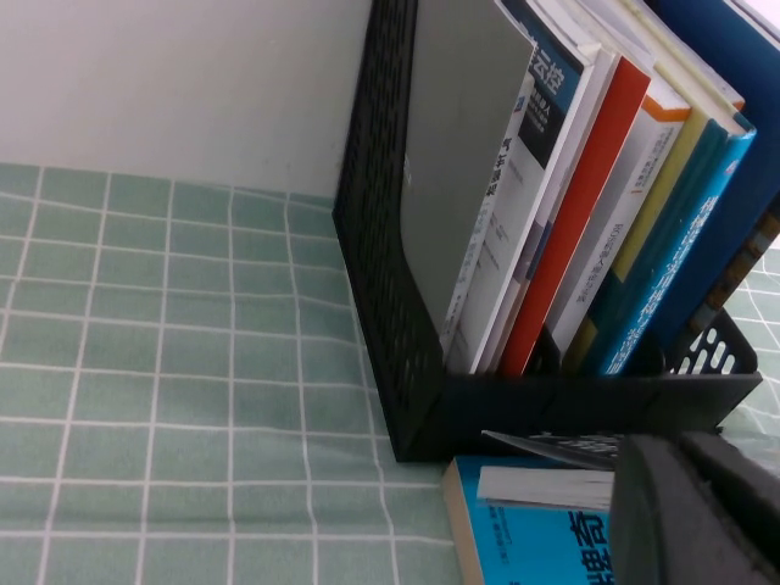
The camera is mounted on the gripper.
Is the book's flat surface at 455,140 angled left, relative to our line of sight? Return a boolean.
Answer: true
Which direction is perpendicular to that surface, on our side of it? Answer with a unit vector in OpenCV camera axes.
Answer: x=-0.95, y=0.09, z=-0.30
